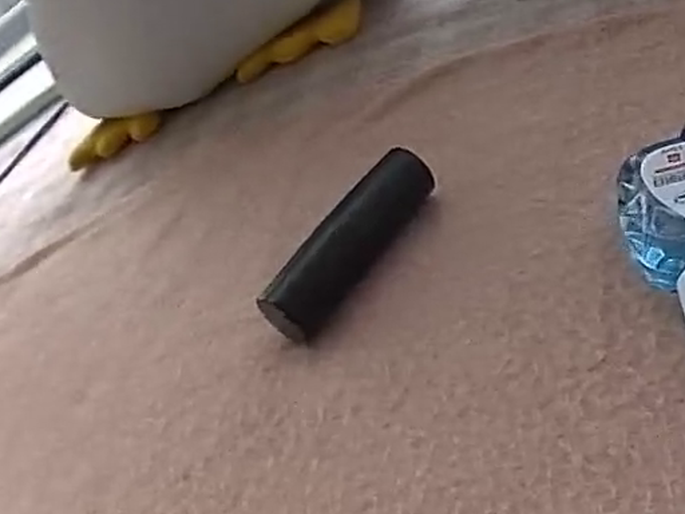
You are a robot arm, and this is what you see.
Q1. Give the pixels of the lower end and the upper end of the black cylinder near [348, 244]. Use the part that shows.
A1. [279, 332] and [421, 160]

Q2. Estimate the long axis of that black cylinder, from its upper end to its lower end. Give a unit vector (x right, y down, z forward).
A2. (-0.61, 0.73, -0.31)

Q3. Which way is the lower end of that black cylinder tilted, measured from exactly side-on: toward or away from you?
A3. Toward.

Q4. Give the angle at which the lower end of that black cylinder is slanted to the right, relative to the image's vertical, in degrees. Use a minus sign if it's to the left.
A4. -40

